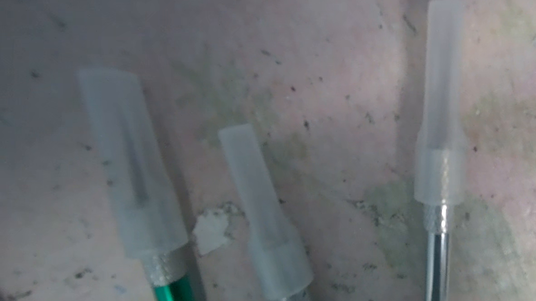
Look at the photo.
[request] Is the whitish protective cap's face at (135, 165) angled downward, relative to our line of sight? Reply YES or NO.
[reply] YES
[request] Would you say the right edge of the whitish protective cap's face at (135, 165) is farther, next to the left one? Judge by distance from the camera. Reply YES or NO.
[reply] NO
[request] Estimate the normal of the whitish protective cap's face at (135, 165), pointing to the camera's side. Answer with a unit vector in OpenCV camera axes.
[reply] [-0.37, 0.16, -0.92]
